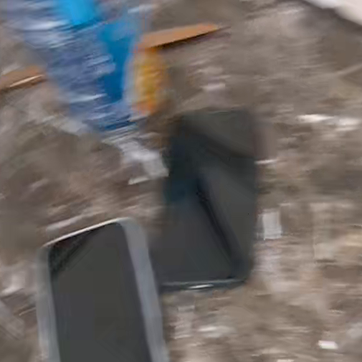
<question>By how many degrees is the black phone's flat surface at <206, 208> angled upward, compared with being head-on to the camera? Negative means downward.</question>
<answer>39</answer>
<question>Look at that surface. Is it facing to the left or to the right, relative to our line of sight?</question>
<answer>to the left</answer>
